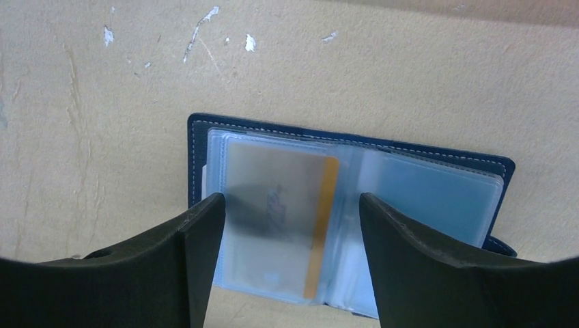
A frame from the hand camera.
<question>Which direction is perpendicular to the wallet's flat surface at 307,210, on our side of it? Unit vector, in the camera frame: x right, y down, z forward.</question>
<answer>x=-0.17, y=0.29, z=-0.94</answer>
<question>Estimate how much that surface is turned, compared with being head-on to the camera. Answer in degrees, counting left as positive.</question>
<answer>8</answer>
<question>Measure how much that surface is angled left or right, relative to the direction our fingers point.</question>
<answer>11° left</answer>
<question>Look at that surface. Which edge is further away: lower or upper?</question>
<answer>The lower edge</answer>
